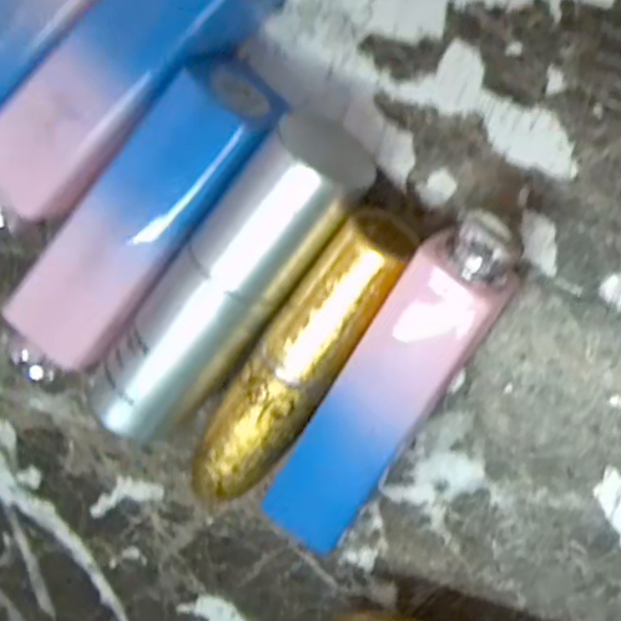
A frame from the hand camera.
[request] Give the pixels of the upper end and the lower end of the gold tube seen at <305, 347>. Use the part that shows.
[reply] <390, 216> and <207, 499>
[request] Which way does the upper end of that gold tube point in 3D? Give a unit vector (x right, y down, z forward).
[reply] x=0.44, y=-0.74, z=-0.51
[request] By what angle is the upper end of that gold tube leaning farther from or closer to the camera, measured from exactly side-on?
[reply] 33 deg closer to the camera
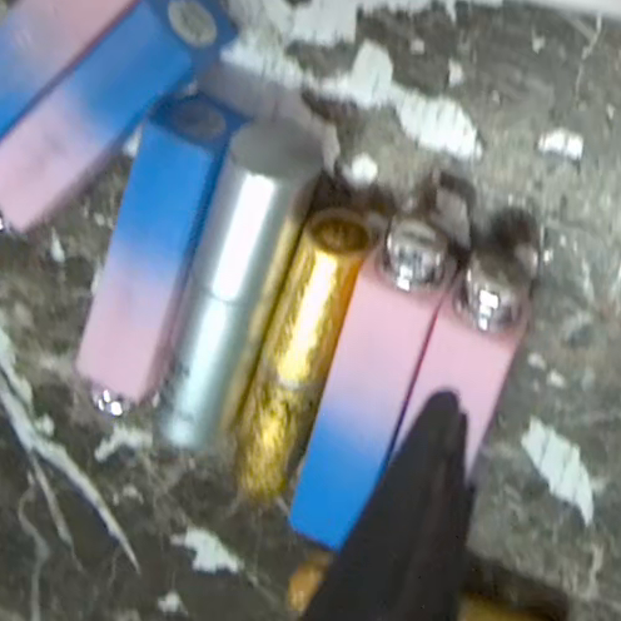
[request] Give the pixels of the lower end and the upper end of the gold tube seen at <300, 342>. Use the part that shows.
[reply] <252, 498> and <341, 207>
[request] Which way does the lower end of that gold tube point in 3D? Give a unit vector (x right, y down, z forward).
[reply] x=-0.21, y=0.76, z=0.61
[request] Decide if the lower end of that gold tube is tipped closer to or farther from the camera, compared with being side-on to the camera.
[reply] farther from the camera
